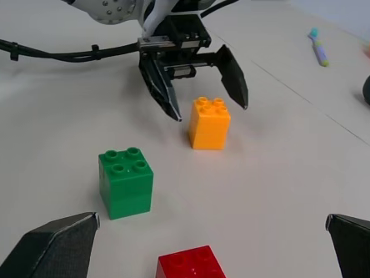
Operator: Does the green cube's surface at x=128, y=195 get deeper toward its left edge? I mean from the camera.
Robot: No.
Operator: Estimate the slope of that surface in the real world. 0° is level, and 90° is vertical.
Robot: 88 degrees.
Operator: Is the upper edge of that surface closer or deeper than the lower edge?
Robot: Closer.
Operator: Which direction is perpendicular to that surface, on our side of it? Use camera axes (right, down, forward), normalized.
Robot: (0.42, 0.52, -0.74)
